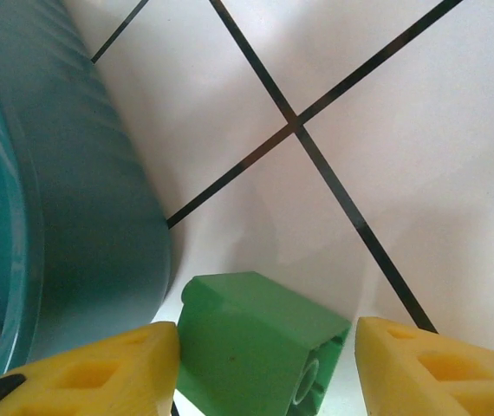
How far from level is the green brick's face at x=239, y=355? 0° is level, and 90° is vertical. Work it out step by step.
Normal (right, down, forward): (-0.51, -0.14, -0.85)
Up: (-0.48, -0.09, -0.87)
Result: 3 degrees
